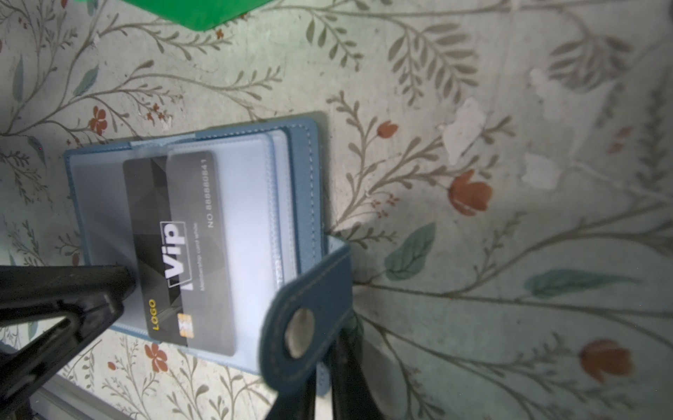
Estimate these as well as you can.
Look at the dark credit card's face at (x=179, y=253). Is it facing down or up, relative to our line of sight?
down
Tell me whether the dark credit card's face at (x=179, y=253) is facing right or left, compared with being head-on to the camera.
left
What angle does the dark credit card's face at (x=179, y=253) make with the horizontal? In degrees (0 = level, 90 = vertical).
2°
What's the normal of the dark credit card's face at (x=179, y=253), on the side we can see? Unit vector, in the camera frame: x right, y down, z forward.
x=-0.26, y=0.15, z=-0.95
